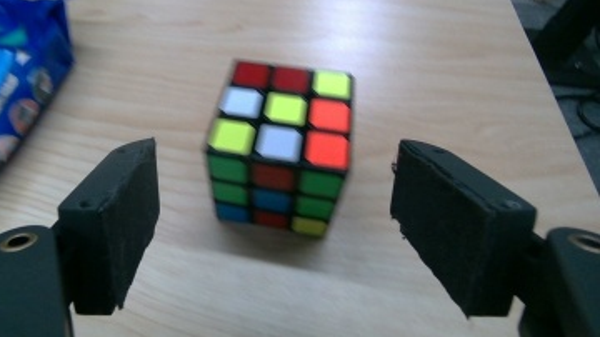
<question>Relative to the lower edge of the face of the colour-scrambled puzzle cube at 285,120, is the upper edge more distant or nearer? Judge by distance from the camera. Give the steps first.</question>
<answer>Normal (right, down, forward): (0.11, -0.55, -0.83)
Result: more distant</answer>
